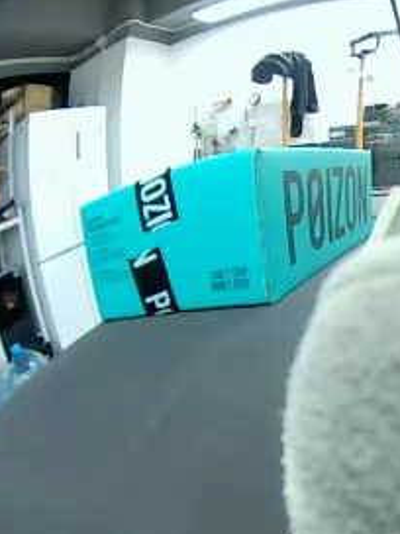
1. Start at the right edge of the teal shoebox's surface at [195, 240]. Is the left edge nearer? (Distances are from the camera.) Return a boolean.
False
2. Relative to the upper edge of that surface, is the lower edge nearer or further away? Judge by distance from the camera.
Further away
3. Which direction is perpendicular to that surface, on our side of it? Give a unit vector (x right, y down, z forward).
[-0.56, 0.28, -0.78]
